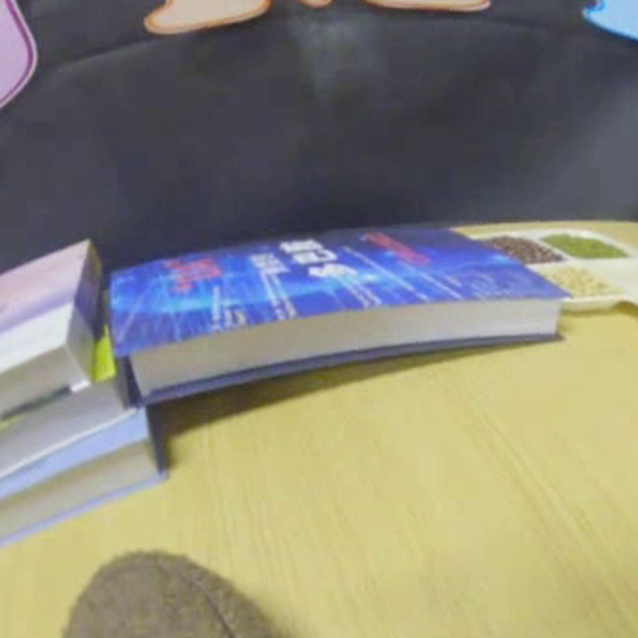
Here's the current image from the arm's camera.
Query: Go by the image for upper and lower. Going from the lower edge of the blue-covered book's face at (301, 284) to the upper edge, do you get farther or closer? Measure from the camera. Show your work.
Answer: Normal (right, down, forward): (-0.03, -0.90, -0.43)
Result: Farther.
